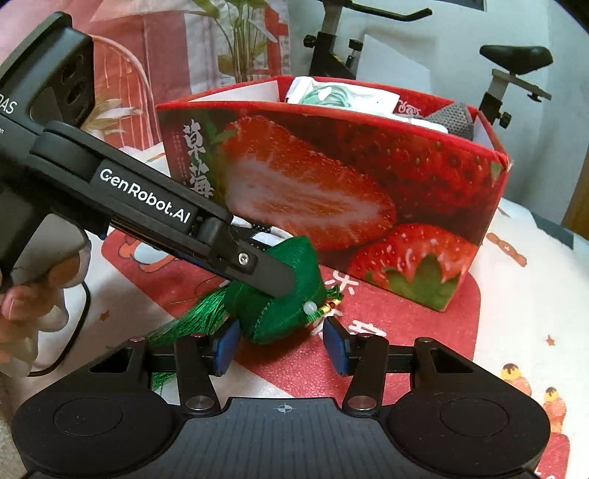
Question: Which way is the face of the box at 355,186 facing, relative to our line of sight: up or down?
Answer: Down.

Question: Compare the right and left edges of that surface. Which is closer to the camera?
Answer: Right.

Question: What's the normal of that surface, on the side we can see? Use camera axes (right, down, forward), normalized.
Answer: [-0.53, 0.54, -0.66]

